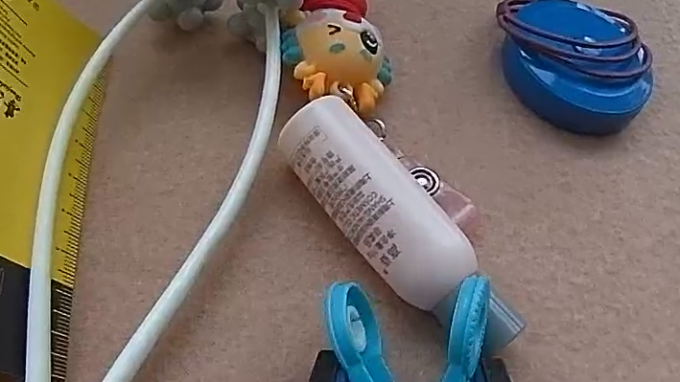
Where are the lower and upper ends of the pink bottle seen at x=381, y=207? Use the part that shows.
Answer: x=464, y=305 and x=299, y=110
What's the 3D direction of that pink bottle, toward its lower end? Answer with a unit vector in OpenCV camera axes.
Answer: [0.61, 0.74, -0.29]
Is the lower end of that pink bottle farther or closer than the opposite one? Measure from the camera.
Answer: Closer.
